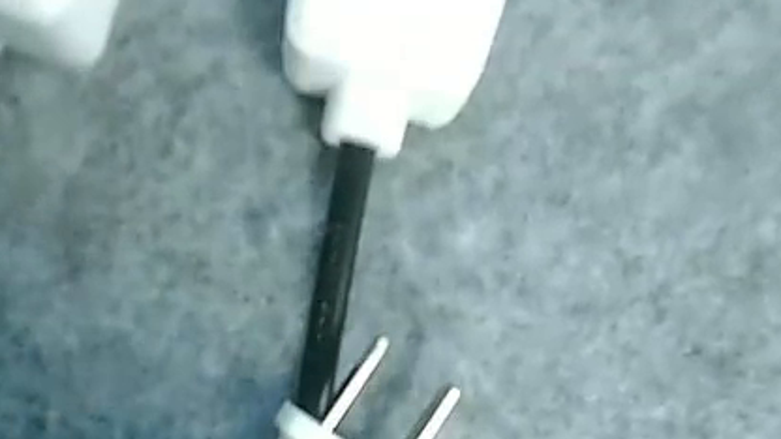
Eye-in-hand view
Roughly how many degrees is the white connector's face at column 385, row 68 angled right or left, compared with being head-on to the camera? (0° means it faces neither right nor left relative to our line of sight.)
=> 2° right
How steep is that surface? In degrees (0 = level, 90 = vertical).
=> 17°
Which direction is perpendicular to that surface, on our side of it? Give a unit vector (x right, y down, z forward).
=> x=0.05, y=0.07, z=-1.00
